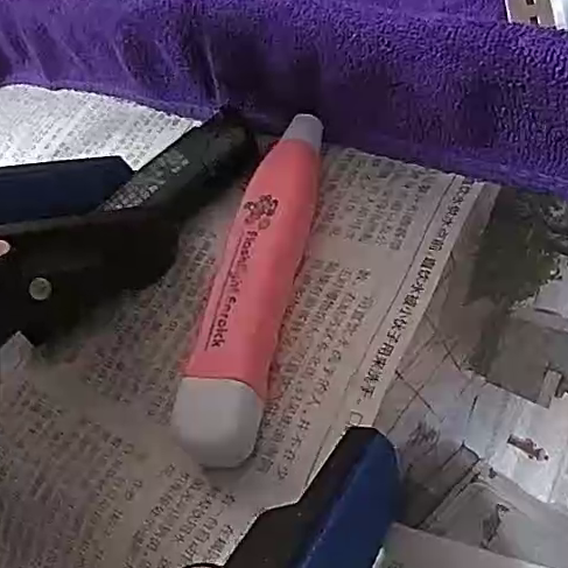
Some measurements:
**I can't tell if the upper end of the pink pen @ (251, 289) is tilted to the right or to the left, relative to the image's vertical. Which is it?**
to the right

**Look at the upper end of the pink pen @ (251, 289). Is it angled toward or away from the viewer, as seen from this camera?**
away from the viewer

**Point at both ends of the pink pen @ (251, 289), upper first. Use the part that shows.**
(311, 115) and (205, 466)

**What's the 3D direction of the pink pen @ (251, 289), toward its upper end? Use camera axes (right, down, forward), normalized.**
(0.24, -0.81, 0.53)

